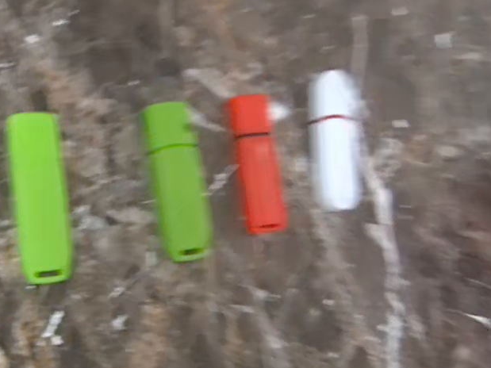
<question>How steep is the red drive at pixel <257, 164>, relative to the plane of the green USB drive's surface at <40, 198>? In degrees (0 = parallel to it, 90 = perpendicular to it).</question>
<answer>0 deg</answer>
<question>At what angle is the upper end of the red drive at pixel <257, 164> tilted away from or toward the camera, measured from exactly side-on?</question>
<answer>away by 9 deg</answer>
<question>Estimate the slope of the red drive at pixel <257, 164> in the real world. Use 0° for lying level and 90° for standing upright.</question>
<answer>1 deg</answer>
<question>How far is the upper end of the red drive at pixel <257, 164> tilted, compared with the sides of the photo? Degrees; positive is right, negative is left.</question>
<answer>-8</answer>
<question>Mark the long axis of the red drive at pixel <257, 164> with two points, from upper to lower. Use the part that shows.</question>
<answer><247, 94> and <268, 233></answer>
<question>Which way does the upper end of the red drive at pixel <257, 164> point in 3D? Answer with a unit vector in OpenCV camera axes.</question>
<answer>[-0.16, -0.98, 0.13]</answer>
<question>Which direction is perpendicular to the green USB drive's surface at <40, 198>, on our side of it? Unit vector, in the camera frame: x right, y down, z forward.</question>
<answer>[0.61, -0.21, -0.77]</answer>
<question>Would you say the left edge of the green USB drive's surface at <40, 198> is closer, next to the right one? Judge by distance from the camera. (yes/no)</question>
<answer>yes</answer>
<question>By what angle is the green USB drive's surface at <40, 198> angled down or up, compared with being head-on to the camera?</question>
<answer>up by 12 deg</answer>
